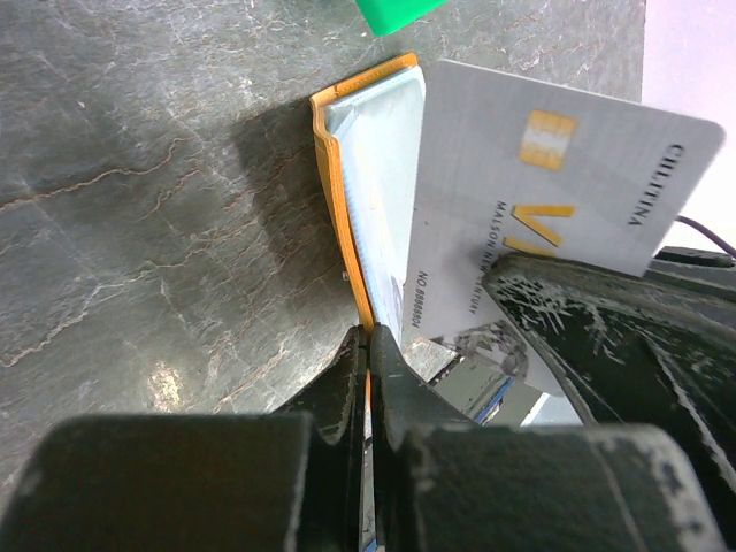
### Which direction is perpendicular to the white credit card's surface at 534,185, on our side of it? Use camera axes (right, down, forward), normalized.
(-0.49, 0.58, -0.65)

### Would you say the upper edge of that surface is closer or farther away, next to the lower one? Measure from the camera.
Closer.

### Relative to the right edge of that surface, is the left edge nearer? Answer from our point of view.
No.

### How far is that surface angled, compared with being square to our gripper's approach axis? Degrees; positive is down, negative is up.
-8

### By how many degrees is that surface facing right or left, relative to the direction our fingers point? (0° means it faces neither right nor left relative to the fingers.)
29 deg left.

